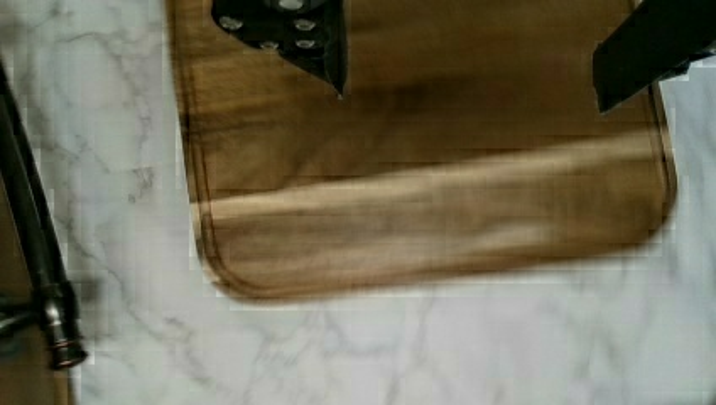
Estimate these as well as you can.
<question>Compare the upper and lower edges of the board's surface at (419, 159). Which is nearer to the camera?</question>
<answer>Lower.</answer>
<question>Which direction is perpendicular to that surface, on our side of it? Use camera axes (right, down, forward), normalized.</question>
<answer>[-0.02, -0.07, -1.00]</answer>
